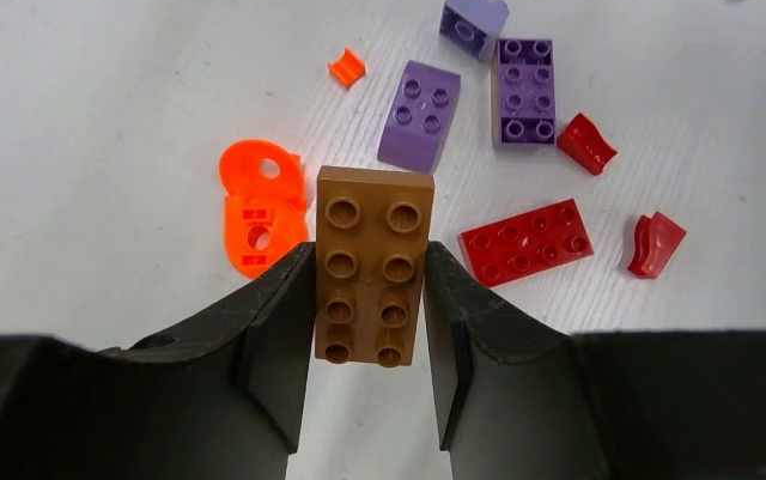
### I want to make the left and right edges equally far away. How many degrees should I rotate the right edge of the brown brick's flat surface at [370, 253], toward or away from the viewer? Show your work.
Normal (right, down, forward): (-0.01, 0.46, -0.89)
Result: Turn it away from the viewer by 2°.

